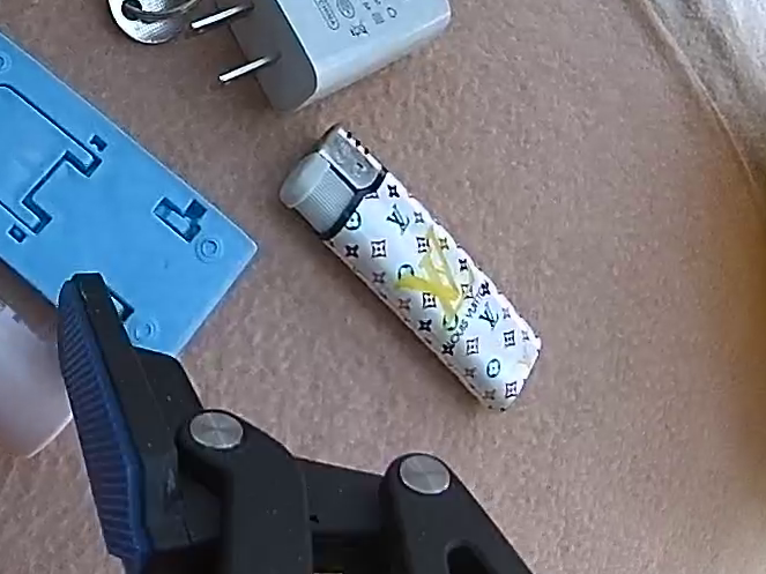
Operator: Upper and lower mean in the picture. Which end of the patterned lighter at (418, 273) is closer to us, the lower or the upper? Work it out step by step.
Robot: Ends: upper (302, 156); lower (524, 394)
Axis, lower to upper (right, down, forward): (-0.67, -0.65, -0.35)
Result: upper
